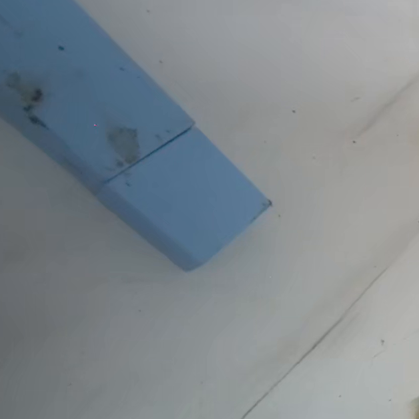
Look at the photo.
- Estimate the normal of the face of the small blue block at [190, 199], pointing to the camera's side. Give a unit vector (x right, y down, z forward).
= (0.26, -0.19, -0.95)
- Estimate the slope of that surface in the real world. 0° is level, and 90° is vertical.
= 2 degrees
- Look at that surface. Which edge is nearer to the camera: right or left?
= left
